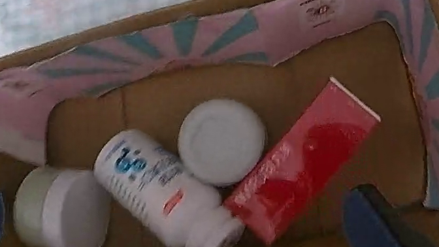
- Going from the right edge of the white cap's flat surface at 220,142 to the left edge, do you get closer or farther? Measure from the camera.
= Farther.
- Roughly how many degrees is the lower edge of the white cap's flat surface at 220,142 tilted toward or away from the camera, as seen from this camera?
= Away by 4 deg.
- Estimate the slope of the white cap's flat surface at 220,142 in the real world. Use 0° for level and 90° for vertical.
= 5 deg.
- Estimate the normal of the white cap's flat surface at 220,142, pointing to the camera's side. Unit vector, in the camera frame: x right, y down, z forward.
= [-0.21, 0.02, -0.98]
